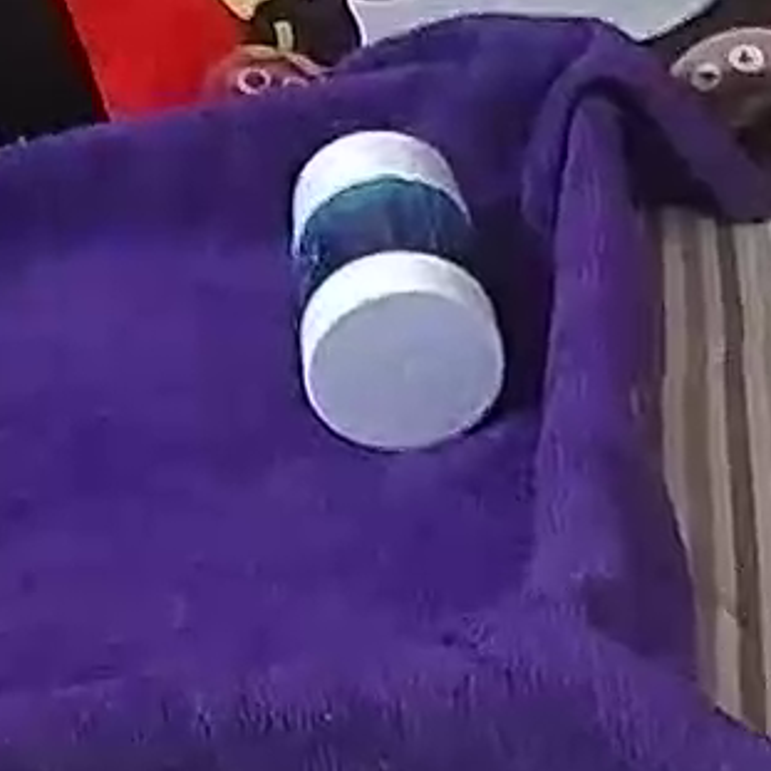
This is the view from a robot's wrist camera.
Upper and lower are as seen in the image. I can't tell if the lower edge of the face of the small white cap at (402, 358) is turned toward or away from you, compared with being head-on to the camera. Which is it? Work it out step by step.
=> Normal (right, down, forward): x=0.04, y=0.51, z=-0.86
Result: away from me
